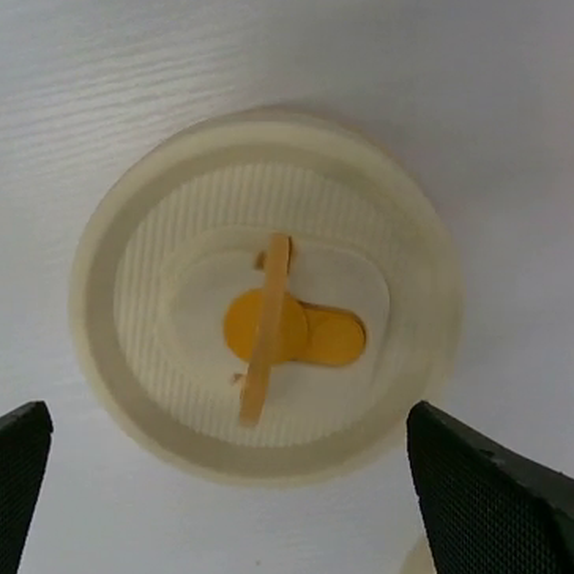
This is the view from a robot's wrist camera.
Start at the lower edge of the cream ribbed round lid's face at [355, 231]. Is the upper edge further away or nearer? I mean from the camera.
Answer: Nearer.
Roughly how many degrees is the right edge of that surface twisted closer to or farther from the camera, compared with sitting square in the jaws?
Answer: Closer to the camera by 6°.
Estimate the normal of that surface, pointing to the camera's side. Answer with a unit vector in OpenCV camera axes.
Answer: [-0.02, 0.28, -0.96]
